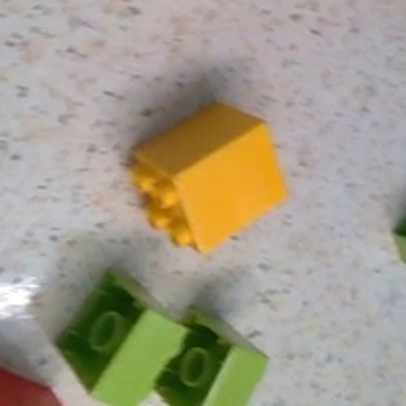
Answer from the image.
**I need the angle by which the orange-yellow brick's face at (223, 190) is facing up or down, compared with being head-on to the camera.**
21 degrees down

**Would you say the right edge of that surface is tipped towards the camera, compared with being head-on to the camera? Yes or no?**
no

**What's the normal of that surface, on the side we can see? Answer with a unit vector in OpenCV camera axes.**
(0.52, 0.32, -0.79)

